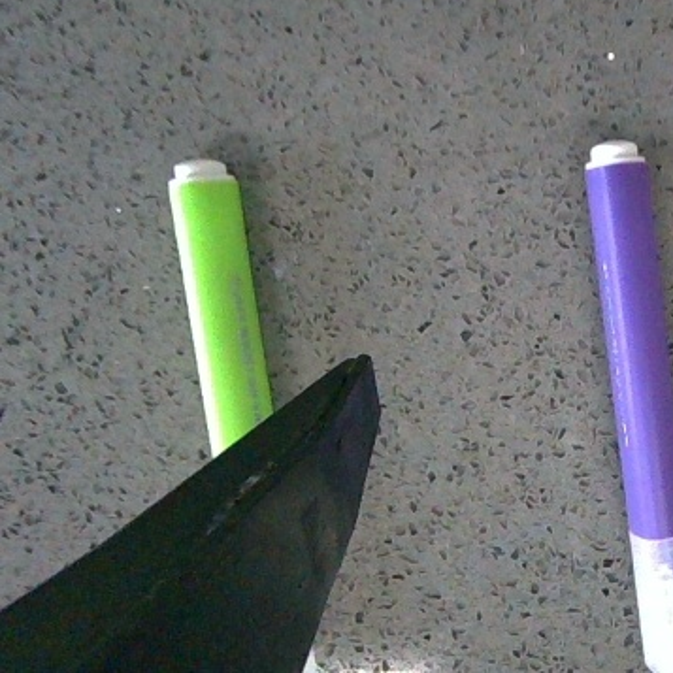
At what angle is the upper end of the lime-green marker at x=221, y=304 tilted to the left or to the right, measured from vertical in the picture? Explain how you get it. Ends: upper x=202, y=160; lower x=241, y=449
Result: 8° left
